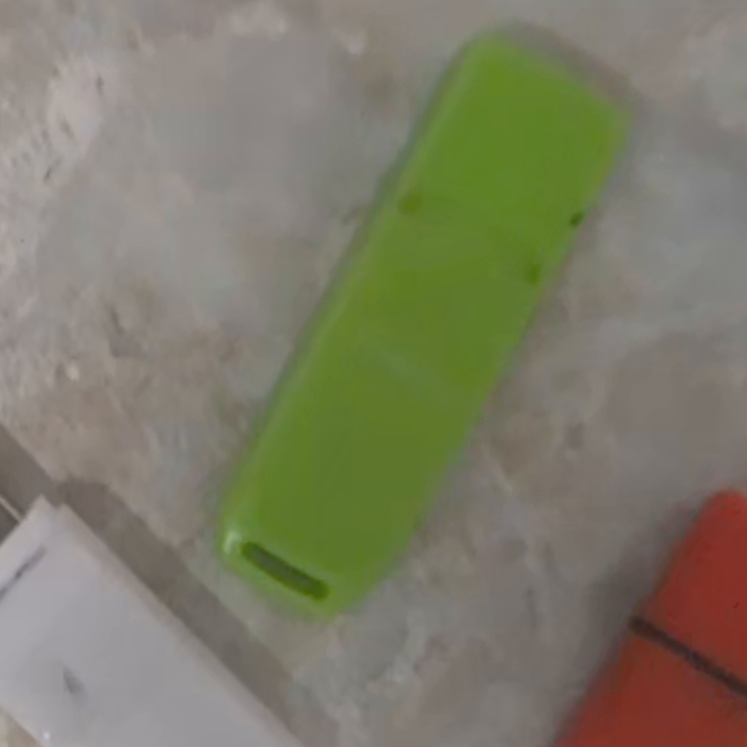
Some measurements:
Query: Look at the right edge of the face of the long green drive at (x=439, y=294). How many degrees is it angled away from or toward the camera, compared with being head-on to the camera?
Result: 18° away.
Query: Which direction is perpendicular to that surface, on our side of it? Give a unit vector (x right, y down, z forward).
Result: (0.27, 0.08, -0.96)
